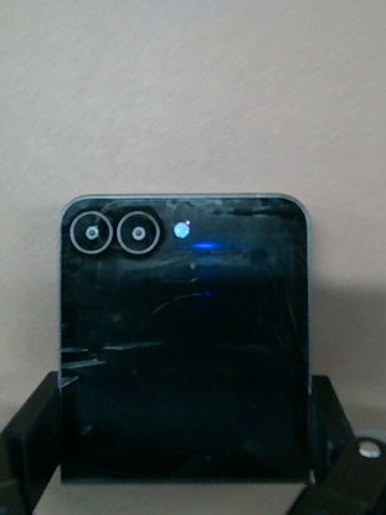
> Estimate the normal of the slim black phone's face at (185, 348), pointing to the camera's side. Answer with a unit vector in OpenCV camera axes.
x=-0.05, y=0.05, z=-1.00
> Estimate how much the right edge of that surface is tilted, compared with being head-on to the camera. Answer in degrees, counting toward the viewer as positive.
4
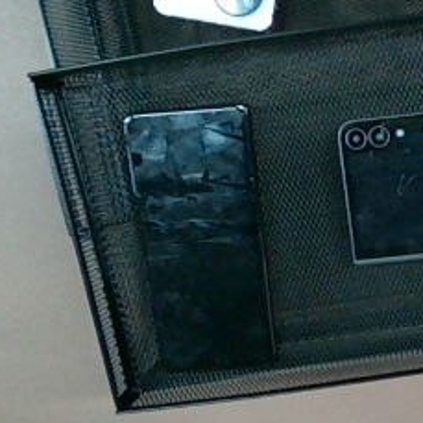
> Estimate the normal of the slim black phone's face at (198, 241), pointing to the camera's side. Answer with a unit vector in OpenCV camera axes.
x=-0.27, y=0.13, z=-0.95
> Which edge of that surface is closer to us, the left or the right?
right
